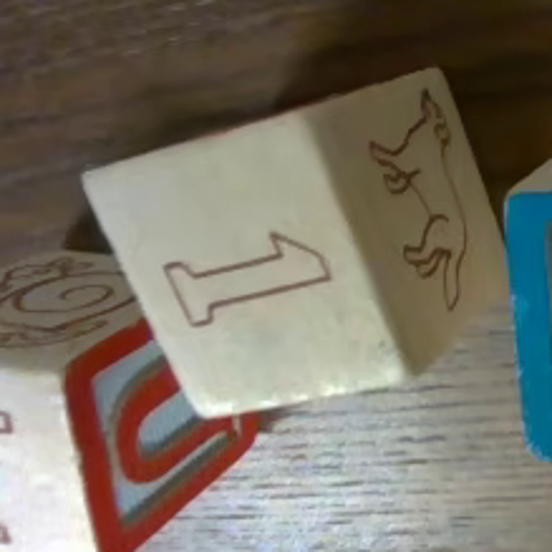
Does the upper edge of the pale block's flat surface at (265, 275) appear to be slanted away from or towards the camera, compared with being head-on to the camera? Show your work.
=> Normal (right, down, forward): x=-0.55, y=0.37, z=-0.75
Result: Towards.
